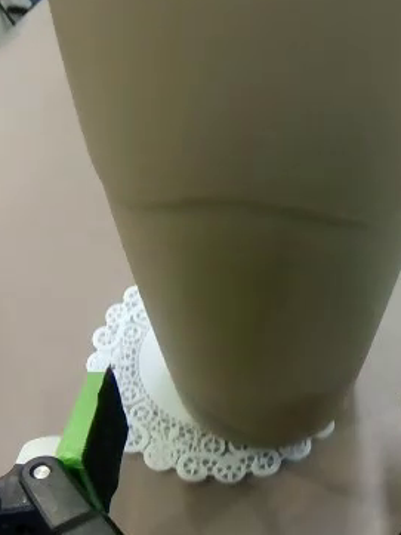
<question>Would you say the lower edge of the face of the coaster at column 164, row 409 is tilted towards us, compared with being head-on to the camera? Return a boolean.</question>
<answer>true</answer>
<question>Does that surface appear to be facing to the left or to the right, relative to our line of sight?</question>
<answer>left</answer>
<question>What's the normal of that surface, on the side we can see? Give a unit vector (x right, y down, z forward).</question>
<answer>x=-0.09, y=-0.67, z=-0.74</answer>
